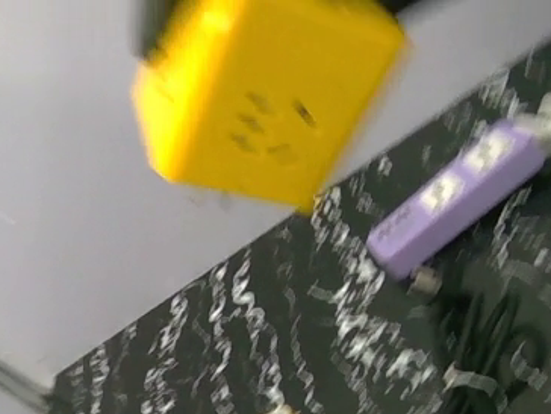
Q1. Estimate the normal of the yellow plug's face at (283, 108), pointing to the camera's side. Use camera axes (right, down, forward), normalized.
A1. [0.25, 0.56, -0.79]

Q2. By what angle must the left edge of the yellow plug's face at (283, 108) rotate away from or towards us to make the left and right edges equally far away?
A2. turn it away from us by 17 degrees

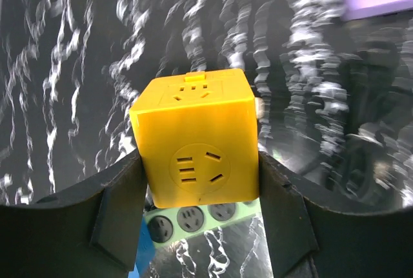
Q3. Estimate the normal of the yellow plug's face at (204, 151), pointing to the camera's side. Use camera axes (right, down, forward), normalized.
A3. [0.00, 0.39, -0.92]

